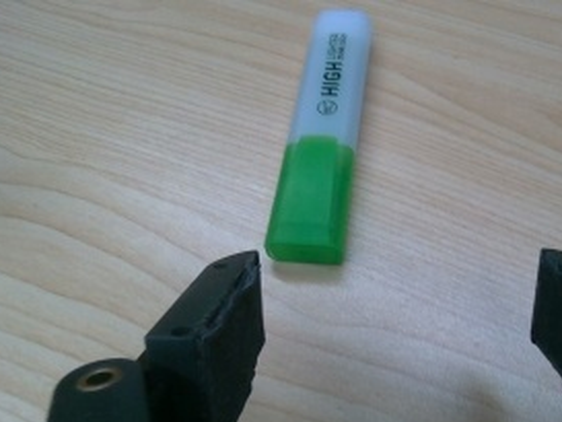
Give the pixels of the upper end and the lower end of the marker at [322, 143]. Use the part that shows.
[346, 8] and [302, 264]

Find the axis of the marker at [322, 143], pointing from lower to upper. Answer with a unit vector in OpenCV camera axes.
[0.17, -0.81, 0.56]

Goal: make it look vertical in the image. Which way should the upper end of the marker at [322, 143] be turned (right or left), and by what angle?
Turn it left by 10 deg.

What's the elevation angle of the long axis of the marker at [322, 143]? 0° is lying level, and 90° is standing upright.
0 deg.

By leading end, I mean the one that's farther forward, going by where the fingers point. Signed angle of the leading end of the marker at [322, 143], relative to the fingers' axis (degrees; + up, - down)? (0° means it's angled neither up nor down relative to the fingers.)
41

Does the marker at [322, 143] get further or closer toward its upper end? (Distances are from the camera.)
Further.

